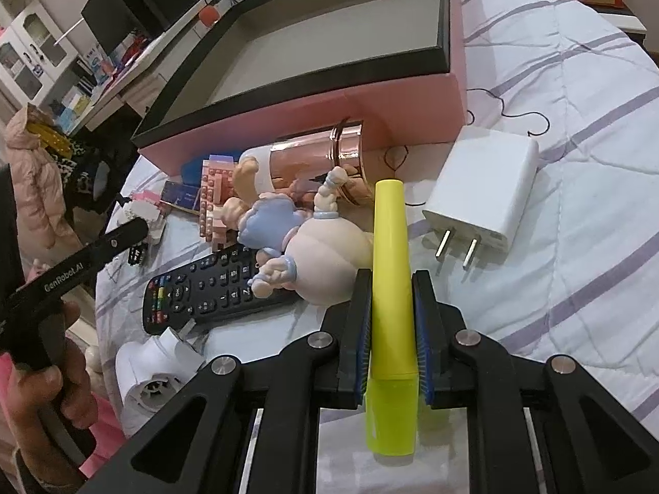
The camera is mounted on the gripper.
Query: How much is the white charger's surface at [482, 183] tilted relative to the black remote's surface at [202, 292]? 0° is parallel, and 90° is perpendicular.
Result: 1 degree.
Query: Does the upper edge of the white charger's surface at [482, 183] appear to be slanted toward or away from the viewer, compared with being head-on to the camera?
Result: Away from the viewer.
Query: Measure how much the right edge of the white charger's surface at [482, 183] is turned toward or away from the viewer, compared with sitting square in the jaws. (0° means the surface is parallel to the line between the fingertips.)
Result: Toward the viewer by 18 degrees.
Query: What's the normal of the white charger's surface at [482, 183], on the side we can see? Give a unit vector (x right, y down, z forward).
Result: x=-0.47, y=-0.36, z=-0.81
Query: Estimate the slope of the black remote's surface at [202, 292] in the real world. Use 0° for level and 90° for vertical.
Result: 1 degree.
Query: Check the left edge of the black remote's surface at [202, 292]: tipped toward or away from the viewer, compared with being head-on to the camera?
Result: Away from the viewer.
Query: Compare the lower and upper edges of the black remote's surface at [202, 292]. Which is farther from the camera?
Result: The upper edge.
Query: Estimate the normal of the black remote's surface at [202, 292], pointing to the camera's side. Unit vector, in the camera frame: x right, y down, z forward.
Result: x=-0.46, y=-0.38, z=-0.80
